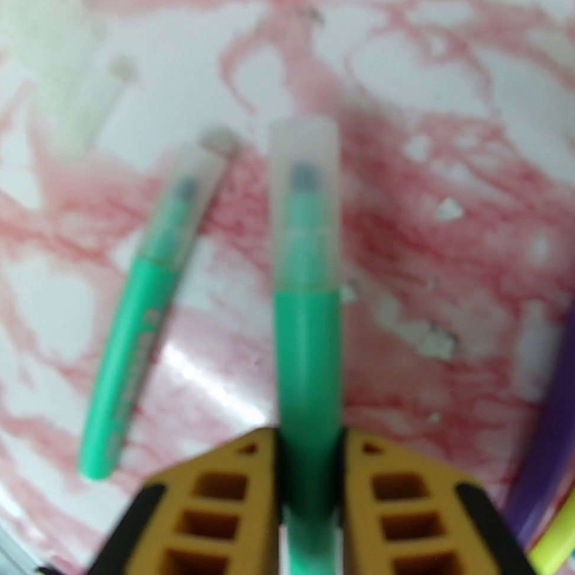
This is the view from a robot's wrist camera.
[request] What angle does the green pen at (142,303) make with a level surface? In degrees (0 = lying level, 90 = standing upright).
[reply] 3 deg
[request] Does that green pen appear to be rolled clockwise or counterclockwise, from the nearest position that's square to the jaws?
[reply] Clockwise
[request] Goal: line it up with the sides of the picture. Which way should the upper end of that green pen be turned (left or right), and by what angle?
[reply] Turn it left by 20 deg
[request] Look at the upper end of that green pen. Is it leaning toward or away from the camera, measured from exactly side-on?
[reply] Toward
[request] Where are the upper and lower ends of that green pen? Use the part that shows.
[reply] (219,128) and (92,479)
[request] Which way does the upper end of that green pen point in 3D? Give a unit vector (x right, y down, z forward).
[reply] x=0.42, y=-0.90, z=-0.12
